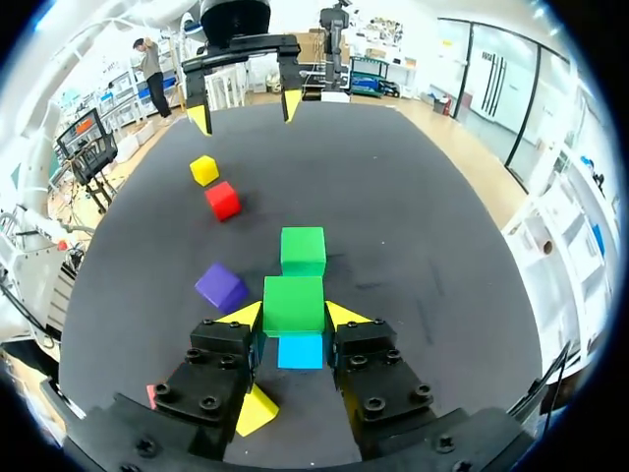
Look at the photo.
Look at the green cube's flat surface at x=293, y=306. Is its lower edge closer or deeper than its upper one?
closer

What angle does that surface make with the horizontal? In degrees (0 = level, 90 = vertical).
4°

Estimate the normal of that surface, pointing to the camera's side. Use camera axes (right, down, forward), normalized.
[0.05, -0.54, -0.84]

